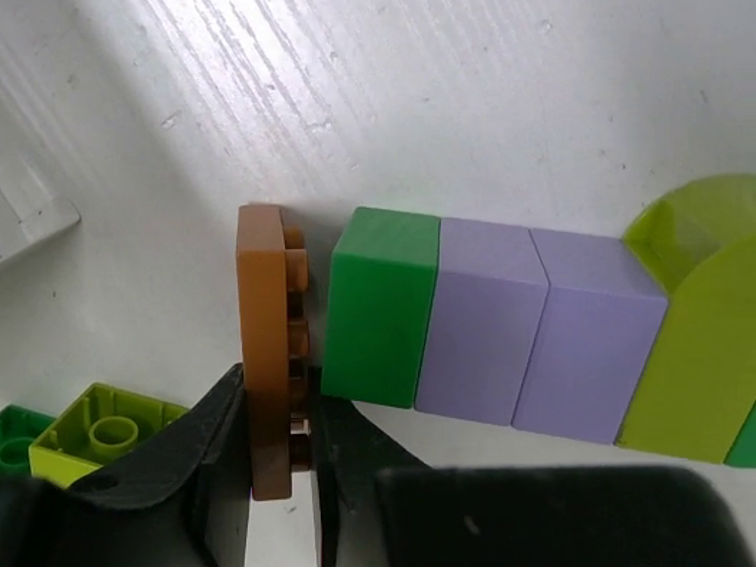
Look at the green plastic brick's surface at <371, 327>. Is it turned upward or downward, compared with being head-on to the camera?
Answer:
down
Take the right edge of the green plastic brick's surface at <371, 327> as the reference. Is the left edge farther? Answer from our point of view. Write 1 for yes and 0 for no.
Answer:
1
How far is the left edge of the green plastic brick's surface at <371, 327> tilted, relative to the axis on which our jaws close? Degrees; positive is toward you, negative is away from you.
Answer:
-15
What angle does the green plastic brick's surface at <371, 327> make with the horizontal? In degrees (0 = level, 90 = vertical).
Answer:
2°
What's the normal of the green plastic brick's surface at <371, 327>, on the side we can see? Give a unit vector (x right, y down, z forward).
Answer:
(-0.13, 0.39, -0.91)
